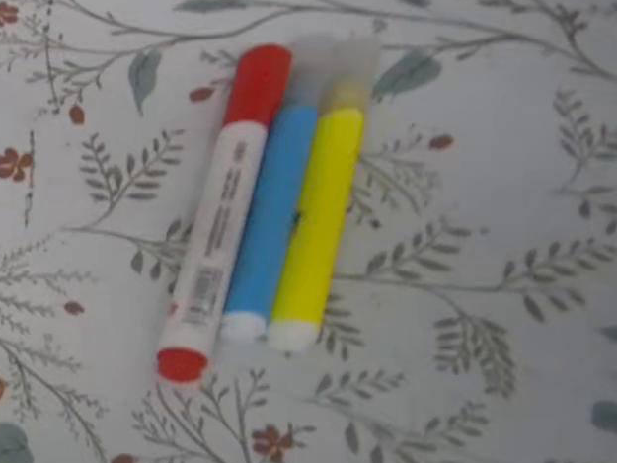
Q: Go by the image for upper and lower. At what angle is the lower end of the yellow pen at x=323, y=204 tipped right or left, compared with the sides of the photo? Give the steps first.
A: Ends: lower x=290, y=352; upper x=361, y=38
Result: Left by 13°
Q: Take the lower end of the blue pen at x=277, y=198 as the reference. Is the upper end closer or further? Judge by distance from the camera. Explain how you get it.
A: Ends: upper x=319, y=35; lower x=239, y=342
Axis, lower to upper (right, down, forward): x=0.10, y=-0.78, z=0.61
Result: Further
